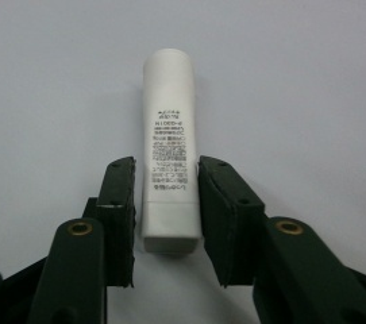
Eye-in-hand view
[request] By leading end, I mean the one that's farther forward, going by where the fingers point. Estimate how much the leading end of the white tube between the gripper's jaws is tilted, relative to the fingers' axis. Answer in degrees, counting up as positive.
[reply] 41
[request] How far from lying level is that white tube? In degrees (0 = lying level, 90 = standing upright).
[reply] 4°
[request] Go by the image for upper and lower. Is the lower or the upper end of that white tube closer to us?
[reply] Lower
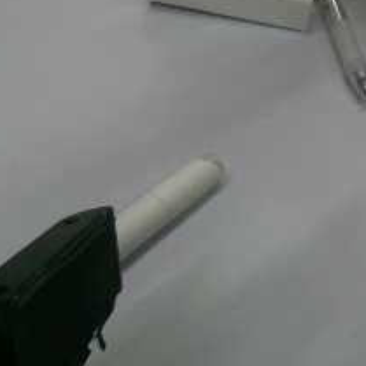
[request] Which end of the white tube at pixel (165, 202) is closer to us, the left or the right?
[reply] Left
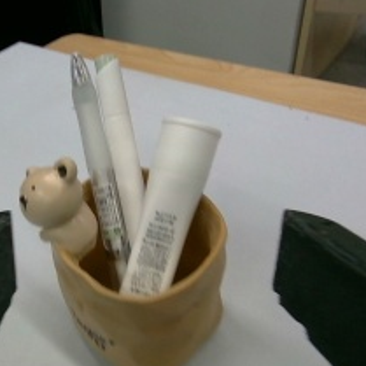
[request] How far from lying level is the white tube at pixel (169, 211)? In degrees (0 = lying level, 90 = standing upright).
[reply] 43°
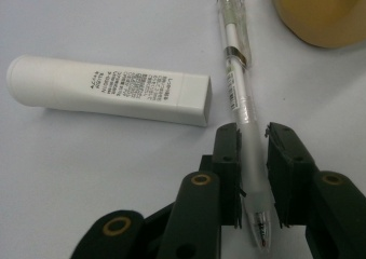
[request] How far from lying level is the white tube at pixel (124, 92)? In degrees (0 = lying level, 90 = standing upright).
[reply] 2°
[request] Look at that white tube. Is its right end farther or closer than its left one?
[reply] Closer
